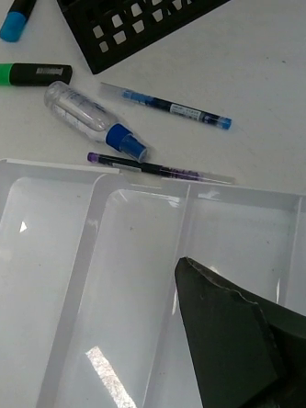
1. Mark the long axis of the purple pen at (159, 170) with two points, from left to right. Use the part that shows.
(87, 157) and (234, 183)
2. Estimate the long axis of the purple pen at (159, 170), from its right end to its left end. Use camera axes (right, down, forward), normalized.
x=-0.96, y=-0.21, z=0.19
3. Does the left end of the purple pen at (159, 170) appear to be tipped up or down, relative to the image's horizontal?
up
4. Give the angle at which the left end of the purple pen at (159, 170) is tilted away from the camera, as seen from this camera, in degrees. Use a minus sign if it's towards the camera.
12
